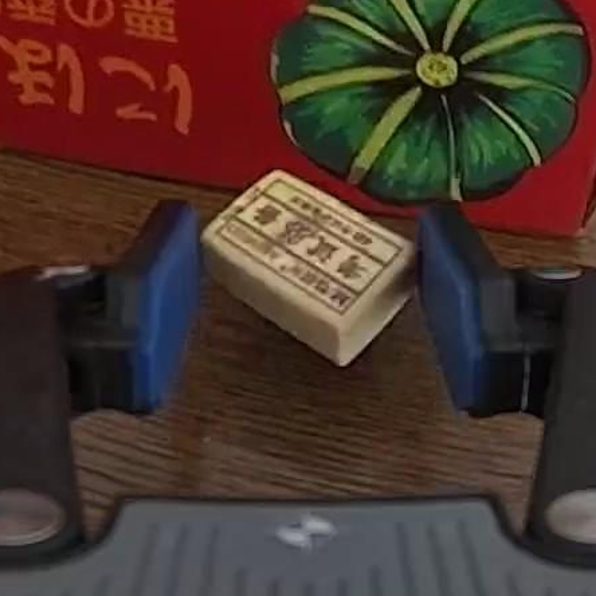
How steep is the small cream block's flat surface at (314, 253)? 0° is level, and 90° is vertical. 7 degrees
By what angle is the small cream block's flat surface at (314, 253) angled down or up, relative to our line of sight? 38 degrees up
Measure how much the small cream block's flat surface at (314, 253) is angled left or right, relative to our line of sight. 2 degrees left
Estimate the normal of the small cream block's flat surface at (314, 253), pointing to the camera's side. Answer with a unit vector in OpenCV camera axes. (-0.04, -0.58, -0.81)
